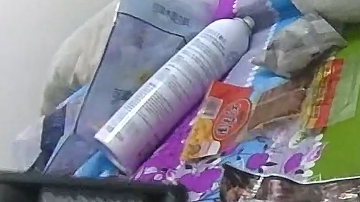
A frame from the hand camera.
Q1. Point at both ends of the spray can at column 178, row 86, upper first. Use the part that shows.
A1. column 251, row 16 and column 111, row 162

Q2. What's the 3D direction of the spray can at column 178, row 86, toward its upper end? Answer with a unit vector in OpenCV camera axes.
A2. (0.65, -0.68, 0.35)

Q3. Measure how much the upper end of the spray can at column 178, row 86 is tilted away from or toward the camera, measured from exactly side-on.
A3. away from the camera by 23°

